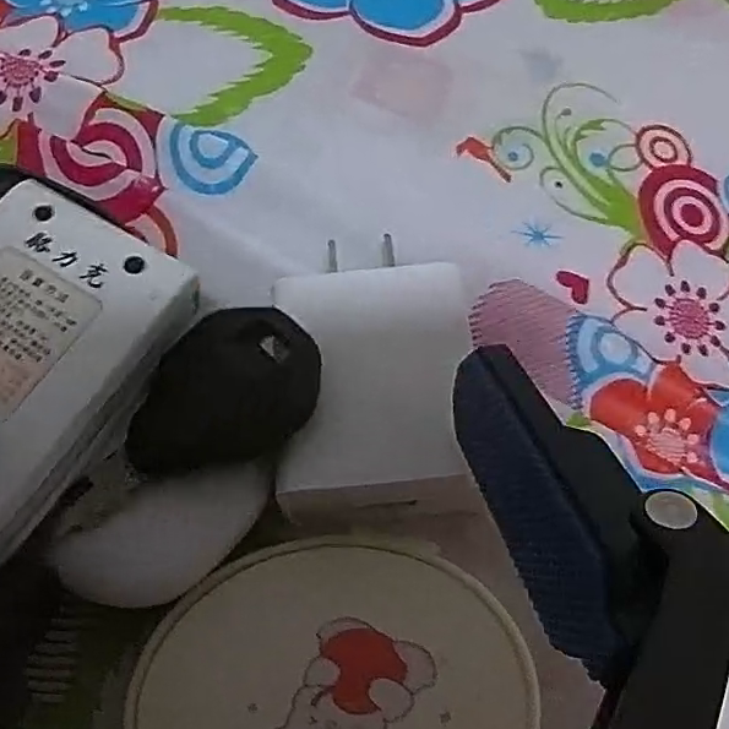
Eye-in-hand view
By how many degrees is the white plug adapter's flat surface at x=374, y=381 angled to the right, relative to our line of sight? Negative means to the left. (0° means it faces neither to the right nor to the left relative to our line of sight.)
1
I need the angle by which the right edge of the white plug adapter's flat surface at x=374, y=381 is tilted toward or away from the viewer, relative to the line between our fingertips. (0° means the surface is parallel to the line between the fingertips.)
10° toward the viewer
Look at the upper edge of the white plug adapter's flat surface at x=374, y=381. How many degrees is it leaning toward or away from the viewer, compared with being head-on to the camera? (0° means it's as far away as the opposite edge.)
24° away from the viewer
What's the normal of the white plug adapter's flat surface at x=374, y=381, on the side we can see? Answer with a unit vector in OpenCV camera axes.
[0.01, -0.43, -0.90]
